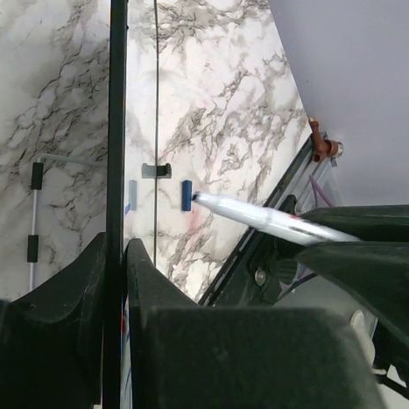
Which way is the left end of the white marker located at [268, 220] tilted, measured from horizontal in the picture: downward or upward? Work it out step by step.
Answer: Ends: left [193, 197]; right [357, 247]
Result: upward
